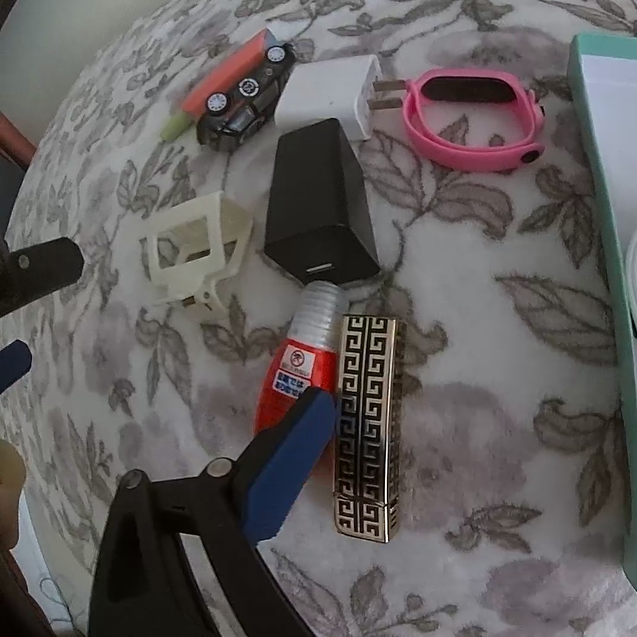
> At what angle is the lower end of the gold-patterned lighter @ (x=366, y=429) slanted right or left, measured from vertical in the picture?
1° left
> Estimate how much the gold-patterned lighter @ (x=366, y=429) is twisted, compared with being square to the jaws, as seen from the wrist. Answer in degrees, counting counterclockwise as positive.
-1
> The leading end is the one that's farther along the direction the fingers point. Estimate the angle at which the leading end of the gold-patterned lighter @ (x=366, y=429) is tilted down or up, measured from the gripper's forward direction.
59° up
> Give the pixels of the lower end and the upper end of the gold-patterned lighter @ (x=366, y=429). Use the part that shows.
(x=368, y=541) and (x=371, y=315)
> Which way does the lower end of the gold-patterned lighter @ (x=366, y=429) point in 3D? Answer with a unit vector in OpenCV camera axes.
[-0.12, 0.98, -0.14]
